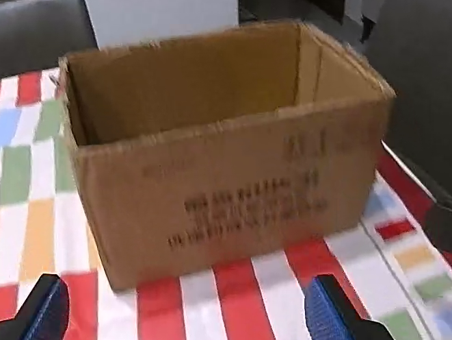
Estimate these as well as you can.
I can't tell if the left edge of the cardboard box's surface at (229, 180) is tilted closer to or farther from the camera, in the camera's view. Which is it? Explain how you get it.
Normal (right, down, forward): [0.31, 0.64, -0.71]
Result: closer
